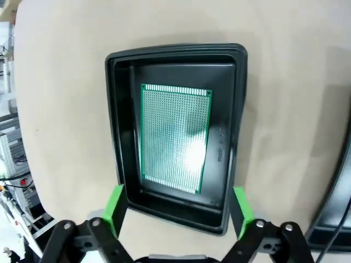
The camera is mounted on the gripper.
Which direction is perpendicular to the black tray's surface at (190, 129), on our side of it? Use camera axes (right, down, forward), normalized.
[-0.41, 0.28, -0.87]
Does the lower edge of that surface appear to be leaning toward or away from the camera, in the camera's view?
Away
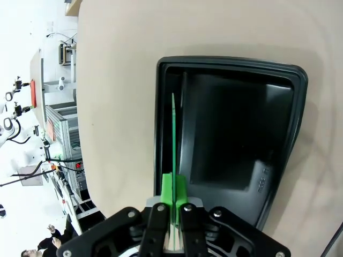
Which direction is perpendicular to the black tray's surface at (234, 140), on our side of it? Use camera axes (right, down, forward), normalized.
[-0.70, 0.16, -0.69]
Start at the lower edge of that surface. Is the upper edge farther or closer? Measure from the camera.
Closer
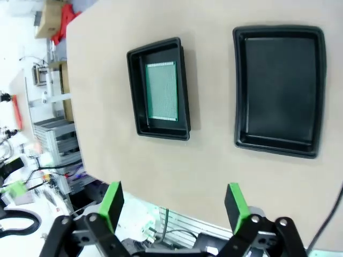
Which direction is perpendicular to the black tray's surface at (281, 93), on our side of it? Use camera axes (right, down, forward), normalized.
[-0.57, 0.24, -0.79]
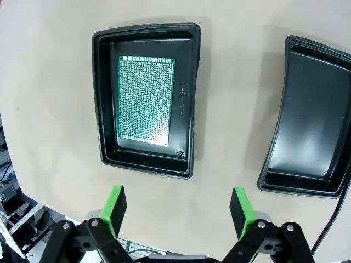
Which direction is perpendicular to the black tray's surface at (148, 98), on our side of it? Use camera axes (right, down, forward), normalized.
[-0.24, 0.32, -0.92]
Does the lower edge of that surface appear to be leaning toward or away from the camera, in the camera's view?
Away
